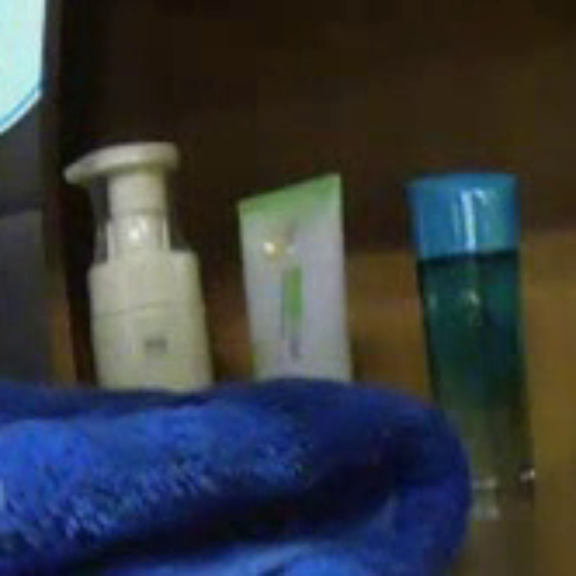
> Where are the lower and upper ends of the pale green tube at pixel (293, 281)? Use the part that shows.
(303, 385) and (286, 178)
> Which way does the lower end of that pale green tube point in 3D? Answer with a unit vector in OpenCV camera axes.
(0.10, 0.96, -0.27)
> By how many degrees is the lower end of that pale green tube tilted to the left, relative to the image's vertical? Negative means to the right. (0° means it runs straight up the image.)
-5
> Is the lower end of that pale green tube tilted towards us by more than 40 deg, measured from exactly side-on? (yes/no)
no
